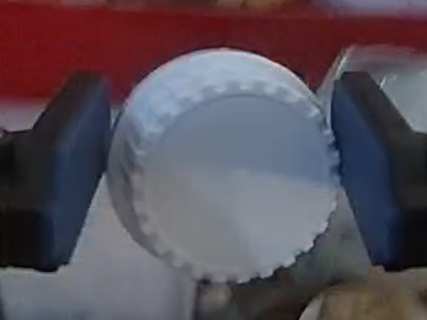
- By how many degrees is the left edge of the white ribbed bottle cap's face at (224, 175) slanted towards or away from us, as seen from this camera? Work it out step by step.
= Normal (right, down, forward): (0.09, 0.34, -0.94)
Result: 6° towards us
